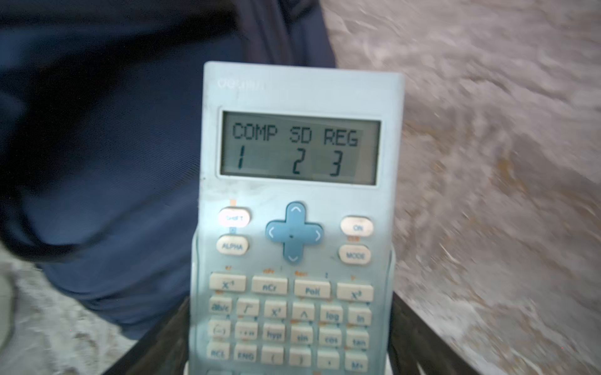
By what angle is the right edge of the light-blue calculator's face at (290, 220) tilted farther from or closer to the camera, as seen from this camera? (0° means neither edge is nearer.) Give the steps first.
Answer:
Normal (right, down, forward): [0.05, 0.04, -1.00]
Result: 0 degrees.
